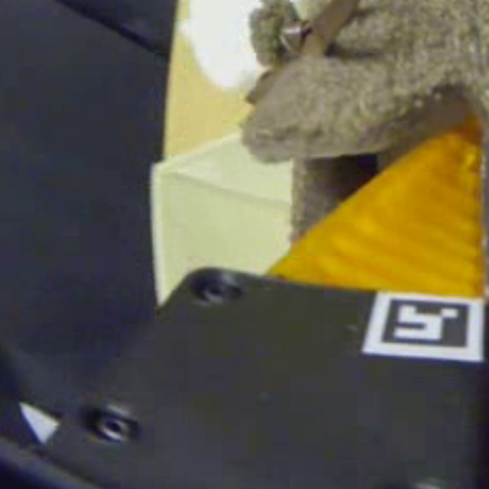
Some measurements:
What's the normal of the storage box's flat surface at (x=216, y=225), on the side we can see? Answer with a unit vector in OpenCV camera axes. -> (0.59, -0.16, -0.79)
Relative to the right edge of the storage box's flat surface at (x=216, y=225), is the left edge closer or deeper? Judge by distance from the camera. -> closer
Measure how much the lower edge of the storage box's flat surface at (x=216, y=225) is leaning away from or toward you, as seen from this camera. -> 12° toward
